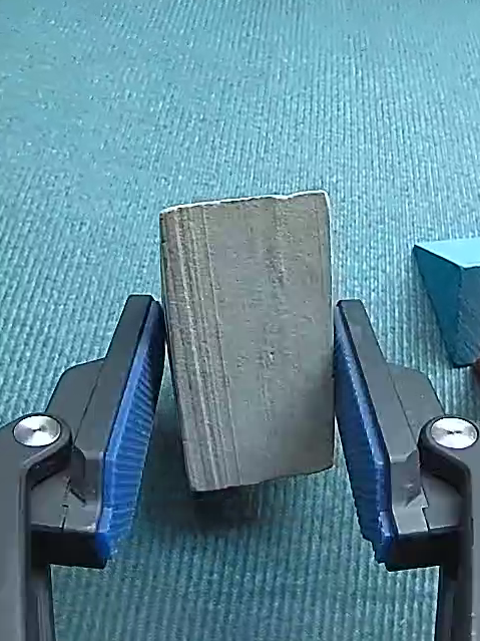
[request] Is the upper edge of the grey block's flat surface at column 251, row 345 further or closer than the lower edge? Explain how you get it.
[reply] Normal (right, down, forward): (0.16, 0.31, -0.94)
Result: Closer.
